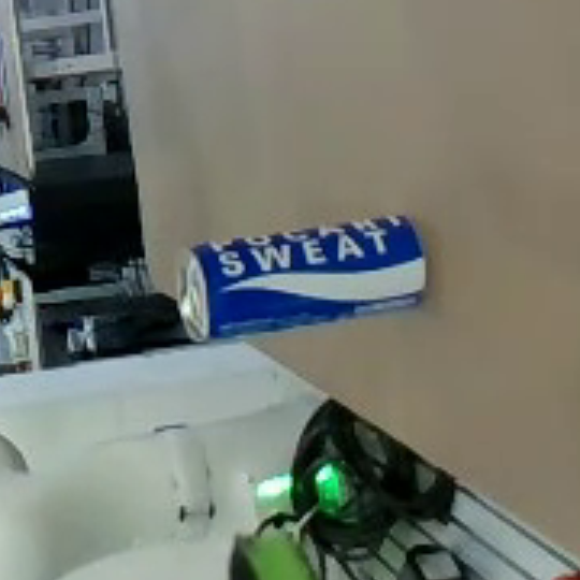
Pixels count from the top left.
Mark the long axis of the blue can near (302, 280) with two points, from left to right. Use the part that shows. (179, 303) and (424, 257)
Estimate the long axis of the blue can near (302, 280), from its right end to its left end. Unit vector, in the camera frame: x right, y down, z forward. (-0.96, 0.17, -0.22)
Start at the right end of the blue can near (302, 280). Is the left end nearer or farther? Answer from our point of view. Nearer.
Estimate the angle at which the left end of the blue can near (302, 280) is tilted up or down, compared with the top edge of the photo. 11 deg down.
